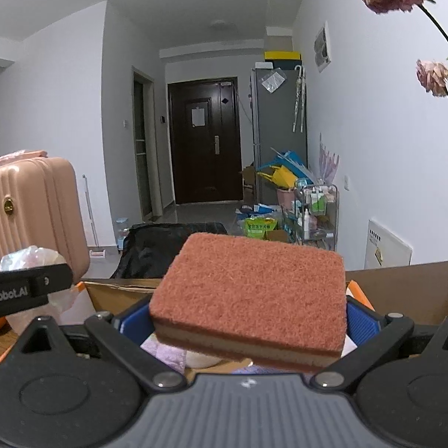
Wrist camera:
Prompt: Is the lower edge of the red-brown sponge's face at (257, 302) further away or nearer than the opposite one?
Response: nearer

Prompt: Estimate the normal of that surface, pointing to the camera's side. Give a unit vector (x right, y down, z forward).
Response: (-0.01, -0.80, -0.60)

